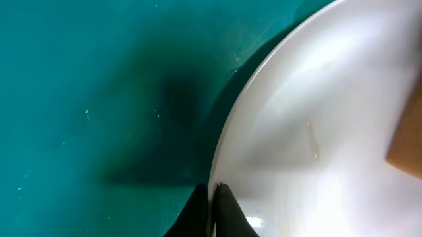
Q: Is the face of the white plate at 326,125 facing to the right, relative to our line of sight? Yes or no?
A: yes
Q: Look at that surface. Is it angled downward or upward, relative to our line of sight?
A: down
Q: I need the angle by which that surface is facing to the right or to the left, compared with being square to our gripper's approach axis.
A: 7 deg right
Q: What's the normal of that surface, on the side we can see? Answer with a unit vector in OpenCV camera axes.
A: [0.11, 0.17, -0.98]
